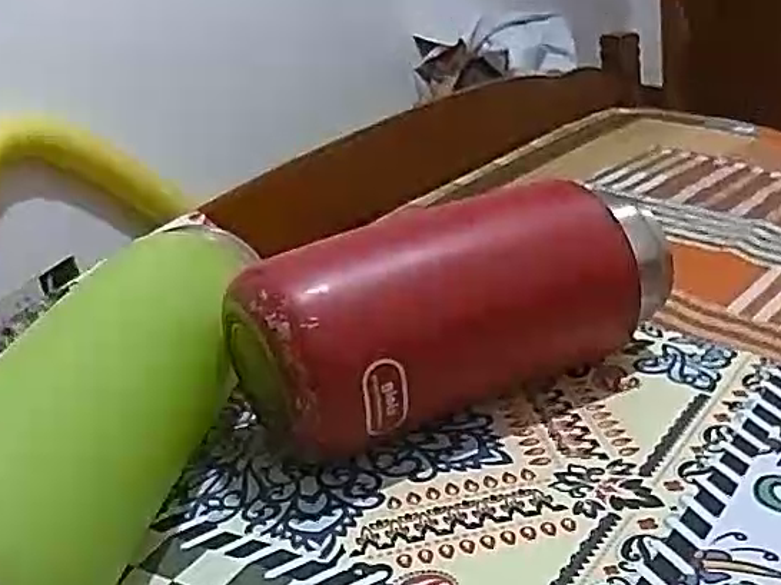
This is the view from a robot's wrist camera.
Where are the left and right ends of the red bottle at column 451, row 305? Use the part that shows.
column 243, row 388 and column 666, row 242
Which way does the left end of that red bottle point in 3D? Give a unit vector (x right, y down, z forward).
(-0.87, 0.32, -0.38)
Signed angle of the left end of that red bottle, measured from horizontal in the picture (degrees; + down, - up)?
19
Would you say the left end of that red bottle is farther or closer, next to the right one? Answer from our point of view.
Closer
